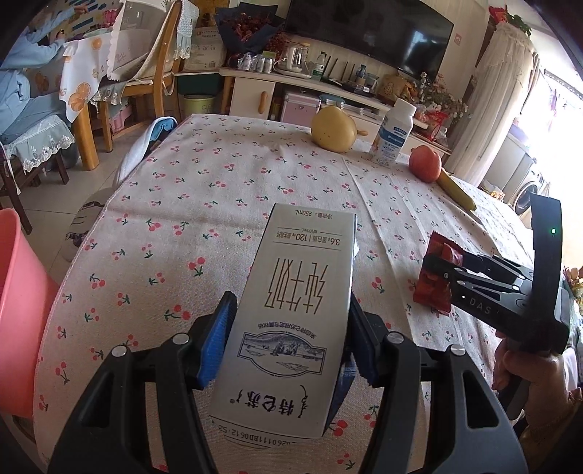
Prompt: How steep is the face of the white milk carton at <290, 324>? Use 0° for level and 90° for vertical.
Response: 14 deg

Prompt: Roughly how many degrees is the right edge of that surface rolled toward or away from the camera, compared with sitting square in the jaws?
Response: toward the camera by 2 deg

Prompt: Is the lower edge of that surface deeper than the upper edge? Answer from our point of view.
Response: nope

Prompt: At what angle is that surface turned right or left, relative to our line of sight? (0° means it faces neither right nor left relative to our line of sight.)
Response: left by 1 deg

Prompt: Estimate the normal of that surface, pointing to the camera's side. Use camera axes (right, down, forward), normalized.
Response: x=-0.02, y=-0.62, z=-0.79

